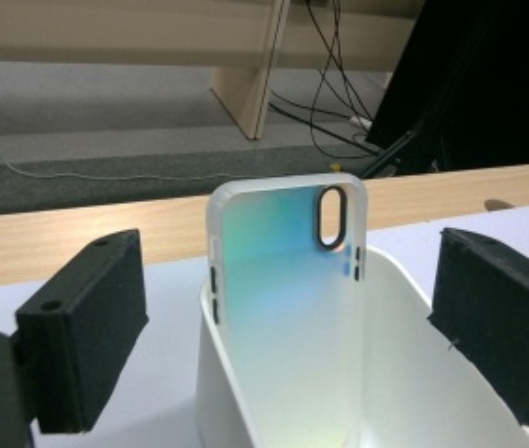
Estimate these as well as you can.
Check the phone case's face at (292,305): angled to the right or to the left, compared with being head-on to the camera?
right
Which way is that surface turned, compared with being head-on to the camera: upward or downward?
down
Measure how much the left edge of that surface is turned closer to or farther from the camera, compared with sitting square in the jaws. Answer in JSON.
{"direction": "closer", "degrees": 23}
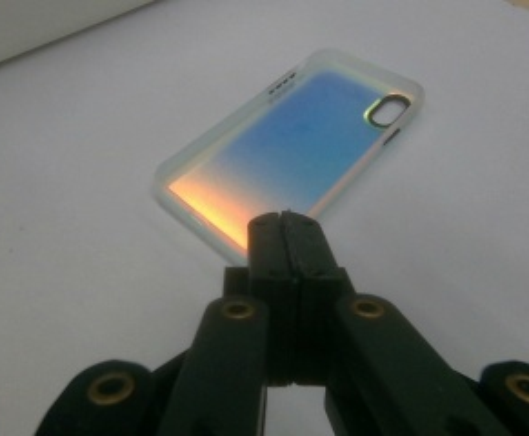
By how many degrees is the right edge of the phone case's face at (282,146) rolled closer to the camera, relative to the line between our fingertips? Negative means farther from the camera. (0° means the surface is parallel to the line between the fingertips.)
1
